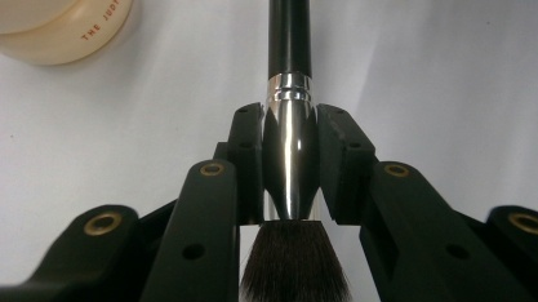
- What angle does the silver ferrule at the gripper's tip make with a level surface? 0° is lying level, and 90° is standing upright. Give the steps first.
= Ends: lower [293, 219]; upper [287, 73]
Axis, upper to lower (right, down, forward): (0.02, 0.96, -0.26)
Up: (-0.08, -0.19, -0.98)
Result: 4°.
